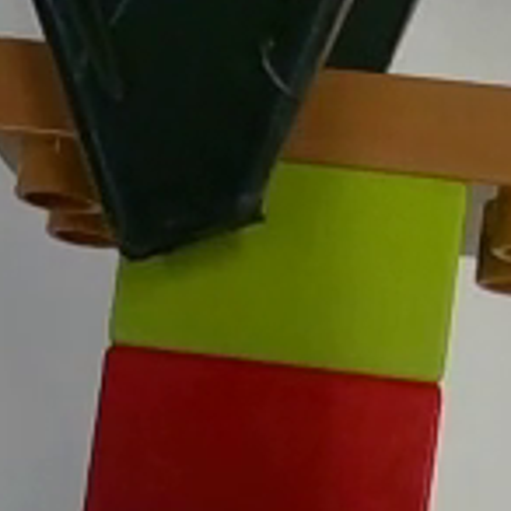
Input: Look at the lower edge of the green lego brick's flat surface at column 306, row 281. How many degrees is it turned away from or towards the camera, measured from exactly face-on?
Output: 13° towards
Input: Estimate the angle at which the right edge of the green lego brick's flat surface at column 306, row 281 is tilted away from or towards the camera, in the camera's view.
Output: 0°
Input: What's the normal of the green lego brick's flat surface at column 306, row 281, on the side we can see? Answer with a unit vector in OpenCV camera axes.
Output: (-0.03, -0.24, -0.97)
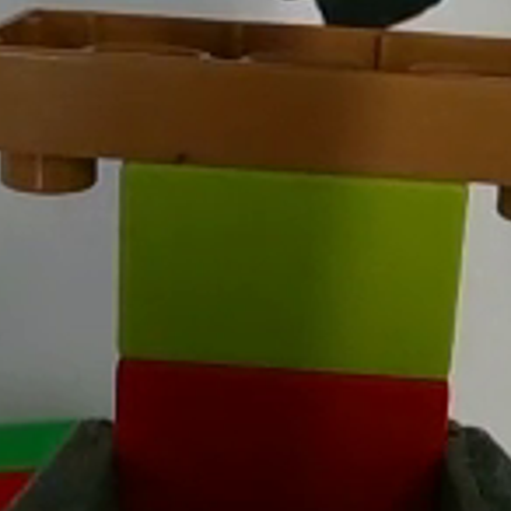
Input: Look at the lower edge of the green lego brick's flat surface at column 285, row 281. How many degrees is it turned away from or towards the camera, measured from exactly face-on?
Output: 19° away
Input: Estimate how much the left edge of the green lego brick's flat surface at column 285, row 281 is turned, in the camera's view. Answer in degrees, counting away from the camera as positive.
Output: 3
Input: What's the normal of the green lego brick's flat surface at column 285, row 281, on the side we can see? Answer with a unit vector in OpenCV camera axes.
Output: (-0.07, 0.30, -0.95)
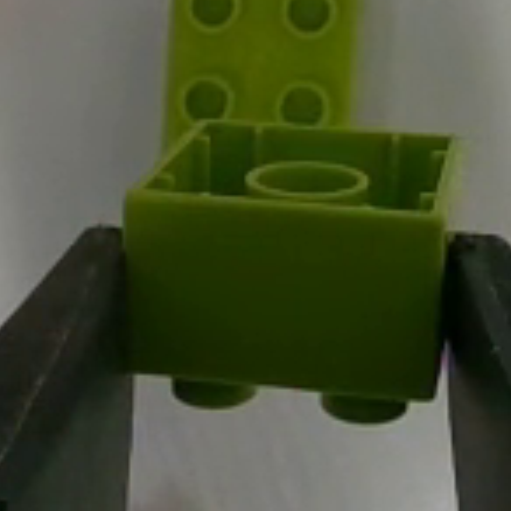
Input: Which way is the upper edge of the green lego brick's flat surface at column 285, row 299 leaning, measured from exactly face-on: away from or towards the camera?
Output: towards
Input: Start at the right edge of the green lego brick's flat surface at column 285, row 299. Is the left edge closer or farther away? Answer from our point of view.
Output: farther away
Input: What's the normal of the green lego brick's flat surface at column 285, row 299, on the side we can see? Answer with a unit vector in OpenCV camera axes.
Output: (-0.17, 0.36, -0.92)
